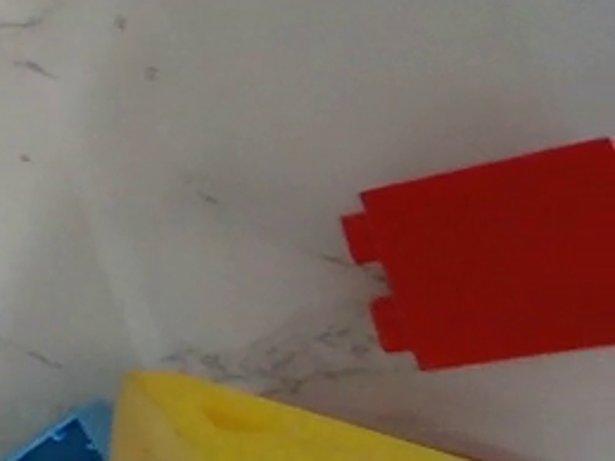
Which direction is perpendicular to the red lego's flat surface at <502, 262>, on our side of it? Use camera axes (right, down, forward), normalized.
x=-0.13, y=0.01, z=-0.99

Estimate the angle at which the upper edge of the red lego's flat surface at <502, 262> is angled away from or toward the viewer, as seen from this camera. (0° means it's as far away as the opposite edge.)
2 deg toward

